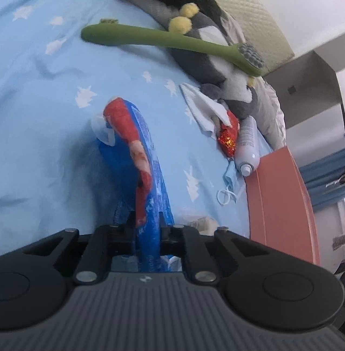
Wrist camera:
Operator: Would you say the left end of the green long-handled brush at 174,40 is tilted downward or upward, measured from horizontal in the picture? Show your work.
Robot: Ends: left 81,35; right 264,64
Result: upward
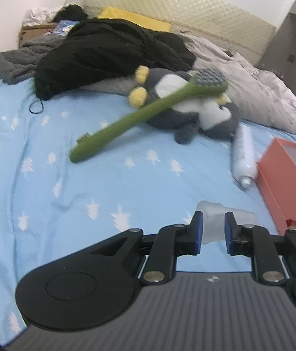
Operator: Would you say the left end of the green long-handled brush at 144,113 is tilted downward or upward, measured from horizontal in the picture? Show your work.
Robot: Ends: left 69,159; right 224,76
Result: downward
